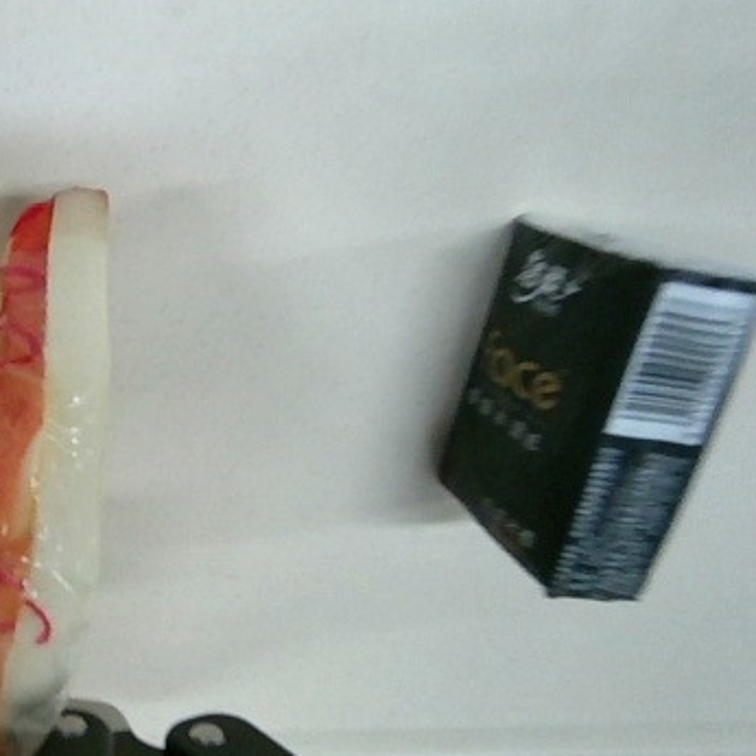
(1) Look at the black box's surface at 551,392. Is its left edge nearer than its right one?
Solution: no
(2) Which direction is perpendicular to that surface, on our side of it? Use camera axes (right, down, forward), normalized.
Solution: x=-0.86, y=-0.09, z=-0.50
